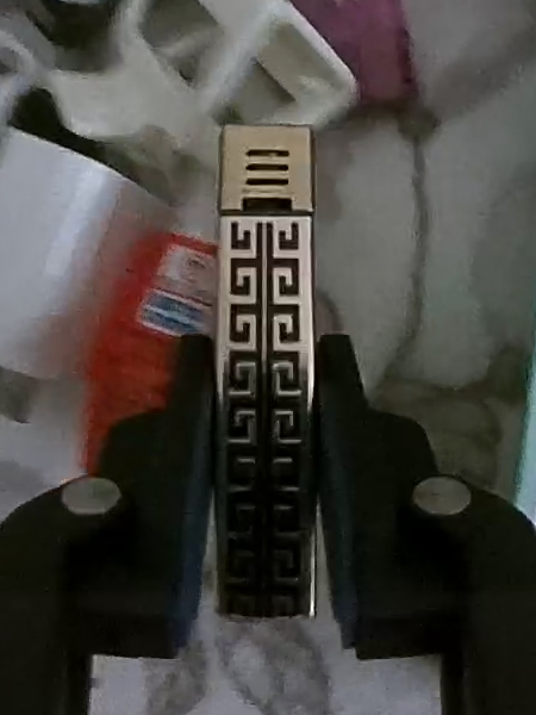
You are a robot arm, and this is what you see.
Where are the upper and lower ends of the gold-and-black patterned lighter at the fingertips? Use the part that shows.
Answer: (258, 124) and (268, 617)
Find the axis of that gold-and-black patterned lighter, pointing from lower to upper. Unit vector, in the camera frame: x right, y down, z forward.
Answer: [-0.02, -1.00, 0.09]
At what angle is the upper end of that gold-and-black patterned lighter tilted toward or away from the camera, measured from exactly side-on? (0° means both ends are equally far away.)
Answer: 5° away
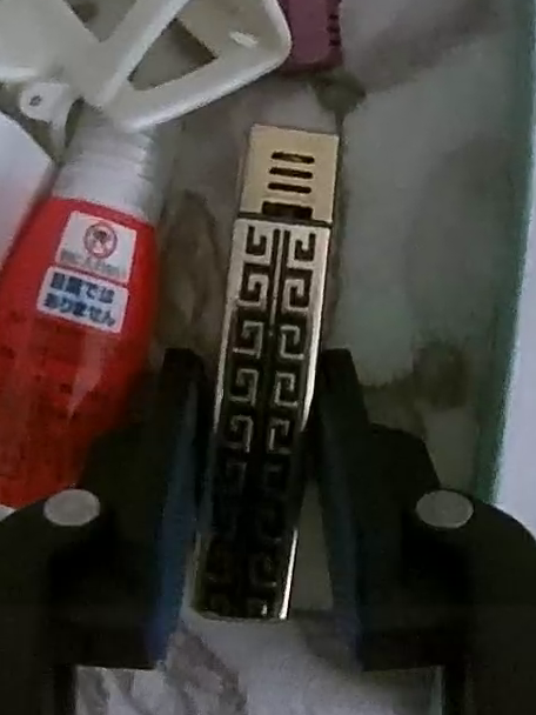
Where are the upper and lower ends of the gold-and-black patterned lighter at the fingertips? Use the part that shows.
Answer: (296, 128) and (237, 618)
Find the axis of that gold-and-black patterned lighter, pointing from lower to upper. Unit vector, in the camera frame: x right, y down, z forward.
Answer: [0.12, -0.99, 0.02]
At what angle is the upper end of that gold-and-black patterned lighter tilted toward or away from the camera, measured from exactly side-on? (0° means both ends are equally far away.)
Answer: 0°
